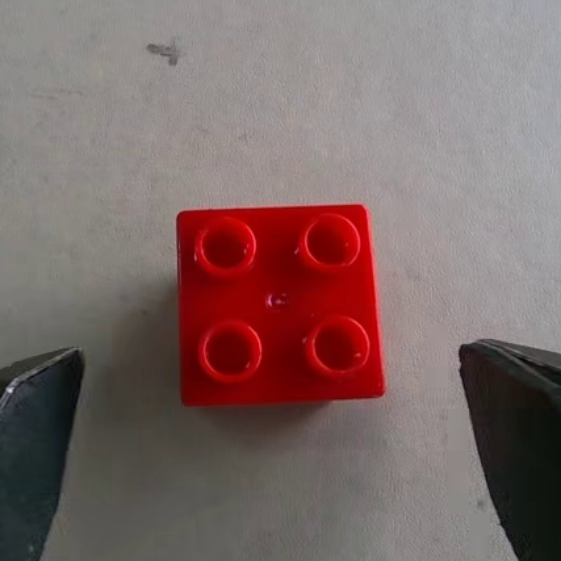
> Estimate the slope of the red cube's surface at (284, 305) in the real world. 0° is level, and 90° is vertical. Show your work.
Normal (right, down, forward): x=0.12, y=-0.21, z=-0.97
Up: x=0.14, y=-0.28, z=-0.95
Result: 4°
